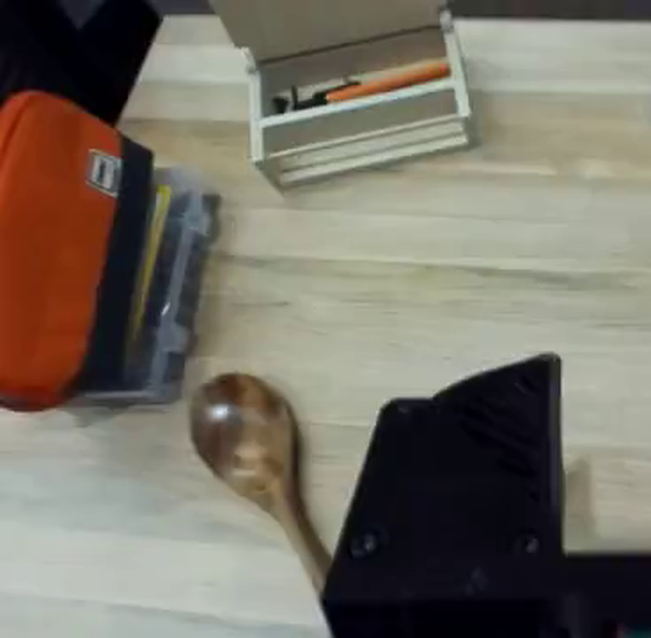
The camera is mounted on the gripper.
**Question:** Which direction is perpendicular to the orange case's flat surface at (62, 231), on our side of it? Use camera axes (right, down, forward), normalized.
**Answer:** [0.76, -0.12, -0.63]

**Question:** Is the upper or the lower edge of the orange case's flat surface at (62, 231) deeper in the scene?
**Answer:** Upper

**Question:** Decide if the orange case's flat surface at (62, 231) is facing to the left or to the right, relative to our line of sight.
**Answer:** Right

